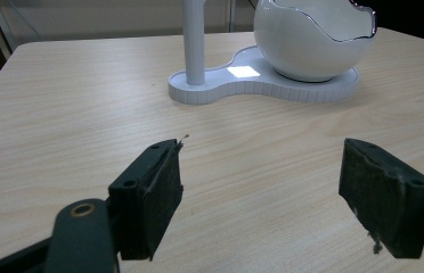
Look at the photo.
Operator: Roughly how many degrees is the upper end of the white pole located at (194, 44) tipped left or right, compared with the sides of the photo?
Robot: Left by 3 degrees.
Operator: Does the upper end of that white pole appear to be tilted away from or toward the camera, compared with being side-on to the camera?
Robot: Toward.
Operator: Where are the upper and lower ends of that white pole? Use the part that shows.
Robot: (192, 0) and (196, 84)
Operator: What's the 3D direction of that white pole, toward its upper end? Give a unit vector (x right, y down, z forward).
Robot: (-0.01, -0.80, -0.60)
